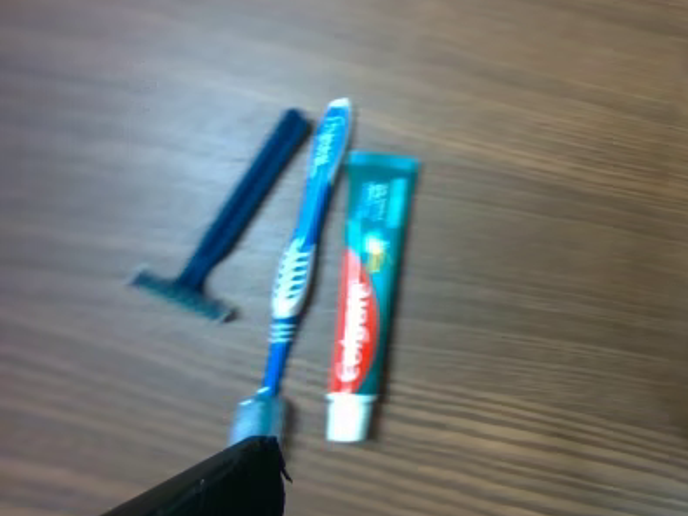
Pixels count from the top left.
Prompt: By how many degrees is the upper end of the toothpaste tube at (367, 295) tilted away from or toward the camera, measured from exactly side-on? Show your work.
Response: Ends: upper (386, 154); lower (347, 442)
Axis, lower to upper (right, down, forward): x=0.14, y=-0.98, z=0.17
Result: 7° away from the camera

